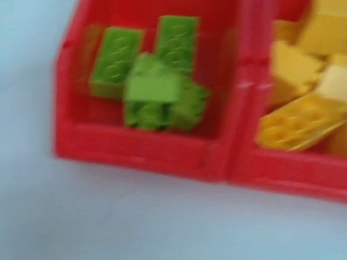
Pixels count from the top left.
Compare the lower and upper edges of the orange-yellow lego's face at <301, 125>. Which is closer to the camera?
the lower edge
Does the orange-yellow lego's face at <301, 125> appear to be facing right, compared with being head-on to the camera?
yes
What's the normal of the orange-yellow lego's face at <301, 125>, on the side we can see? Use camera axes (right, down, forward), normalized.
x=0.11, y=-0.48, z=-0.87
